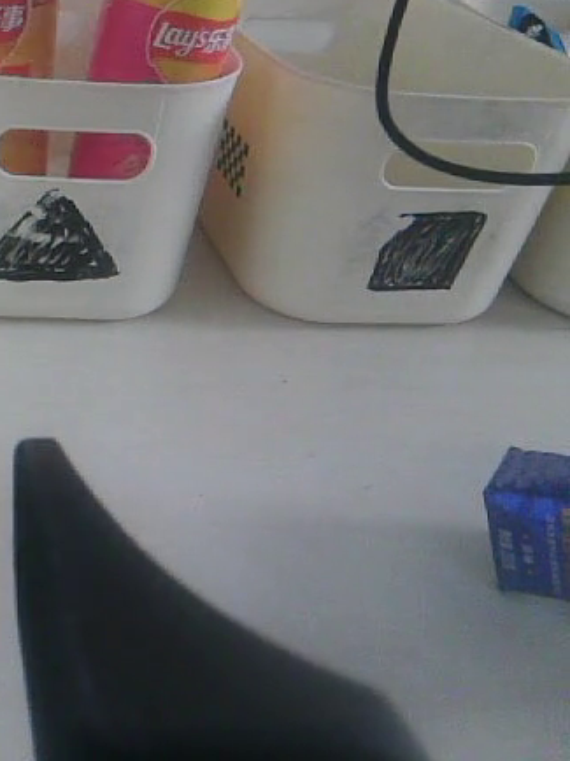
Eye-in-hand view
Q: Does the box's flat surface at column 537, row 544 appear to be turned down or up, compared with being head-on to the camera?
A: down
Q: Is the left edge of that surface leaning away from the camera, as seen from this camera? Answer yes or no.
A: yes
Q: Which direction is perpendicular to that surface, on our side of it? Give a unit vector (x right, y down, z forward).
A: x=-0.34, y=0.39, z=-0.86
